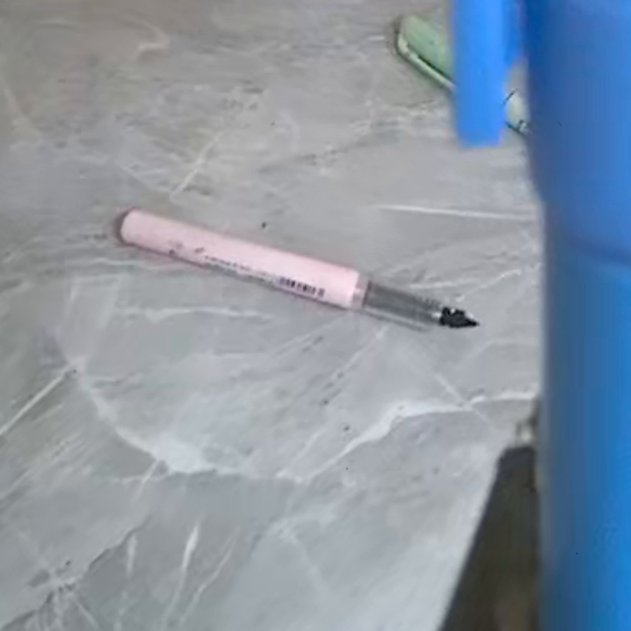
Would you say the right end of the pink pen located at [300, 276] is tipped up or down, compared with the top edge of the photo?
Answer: down
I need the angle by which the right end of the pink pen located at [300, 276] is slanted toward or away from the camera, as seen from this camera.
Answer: 2 degrees toward
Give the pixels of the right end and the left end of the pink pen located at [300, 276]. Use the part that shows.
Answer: [477, 325] and [115, 224]
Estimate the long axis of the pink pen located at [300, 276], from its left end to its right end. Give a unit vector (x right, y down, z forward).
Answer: (0.96, 0.28, -0.01)
